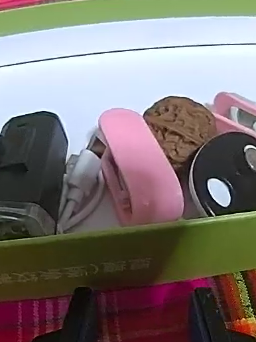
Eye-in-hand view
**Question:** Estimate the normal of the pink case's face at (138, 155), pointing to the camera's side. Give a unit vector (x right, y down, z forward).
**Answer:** [0.07, -0.63, -0.77]

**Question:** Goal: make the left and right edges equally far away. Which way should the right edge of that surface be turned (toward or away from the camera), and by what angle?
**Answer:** Turn it toward the camera by 7°

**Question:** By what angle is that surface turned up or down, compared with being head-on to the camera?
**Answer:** Up by 42°

